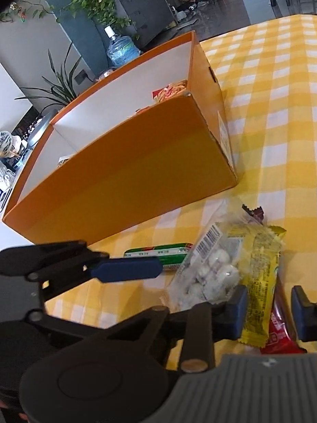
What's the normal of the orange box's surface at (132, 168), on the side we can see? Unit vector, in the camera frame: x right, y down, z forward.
[-0.03, 0.78, -0.62]
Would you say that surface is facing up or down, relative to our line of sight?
down
